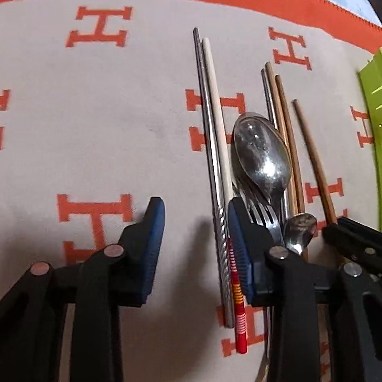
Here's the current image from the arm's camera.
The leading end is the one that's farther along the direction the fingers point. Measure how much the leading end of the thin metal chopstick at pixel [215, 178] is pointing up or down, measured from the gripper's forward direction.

58° up

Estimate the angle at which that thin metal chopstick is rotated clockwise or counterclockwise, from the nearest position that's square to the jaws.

7° counterclockwise

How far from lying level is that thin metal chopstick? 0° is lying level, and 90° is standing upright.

1°

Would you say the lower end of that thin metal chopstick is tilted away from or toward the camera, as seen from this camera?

Toward the camera

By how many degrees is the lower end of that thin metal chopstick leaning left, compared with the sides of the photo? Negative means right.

-6

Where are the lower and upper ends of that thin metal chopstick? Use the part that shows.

[229, 328] and [196, 27]

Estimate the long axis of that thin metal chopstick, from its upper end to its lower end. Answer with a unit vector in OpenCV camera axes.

(0.09, 0.99, -0.09)

